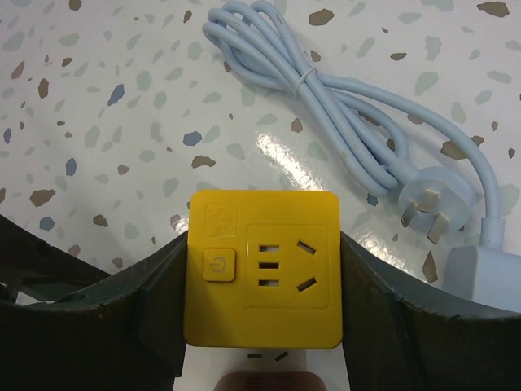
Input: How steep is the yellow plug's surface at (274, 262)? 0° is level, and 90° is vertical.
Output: 15°
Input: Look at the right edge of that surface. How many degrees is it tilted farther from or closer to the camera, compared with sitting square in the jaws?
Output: 0°
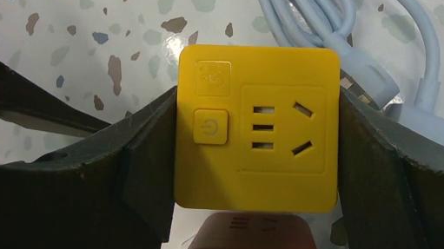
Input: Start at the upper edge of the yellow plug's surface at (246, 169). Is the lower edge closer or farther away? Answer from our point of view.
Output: farther away
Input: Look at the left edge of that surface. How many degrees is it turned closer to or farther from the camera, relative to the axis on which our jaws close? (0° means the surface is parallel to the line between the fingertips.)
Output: farther from the camera by 1°
